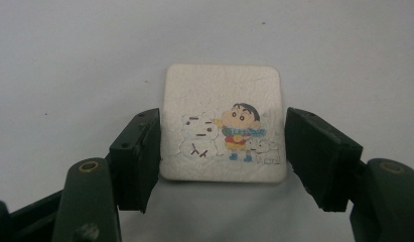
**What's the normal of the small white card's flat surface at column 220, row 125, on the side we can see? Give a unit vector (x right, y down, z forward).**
(0.04, -0.27, -0.96)

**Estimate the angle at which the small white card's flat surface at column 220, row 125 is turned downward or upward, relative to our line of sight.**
upward by 14°

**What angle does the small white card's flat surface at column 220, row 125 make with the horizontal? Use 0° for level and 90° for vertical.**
2°

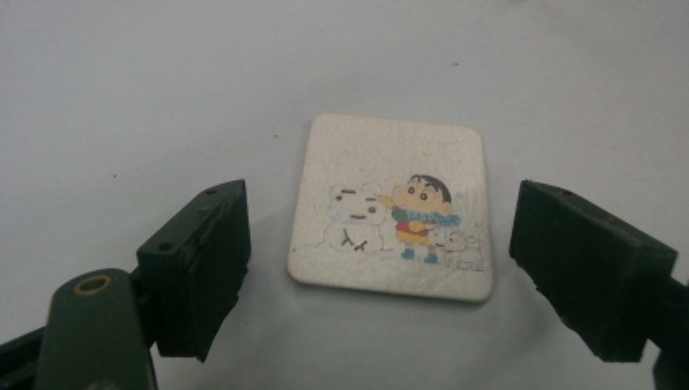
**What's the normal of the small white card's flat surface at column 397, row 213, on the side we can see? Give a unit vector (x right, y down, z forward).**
(0.02, -0.41, -0.91)

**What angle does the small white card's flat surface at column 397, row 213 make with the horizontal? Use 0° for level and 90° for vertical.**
1°

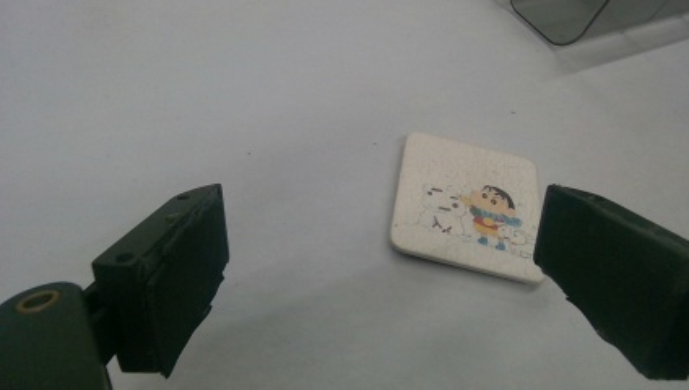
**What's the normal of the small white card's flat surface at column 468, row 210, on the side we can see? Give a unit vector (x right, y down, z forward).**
(0.10, -0.52, -0.84)

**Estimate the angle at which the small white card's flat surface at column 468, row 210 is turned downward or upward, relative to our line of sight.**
upward by 32°

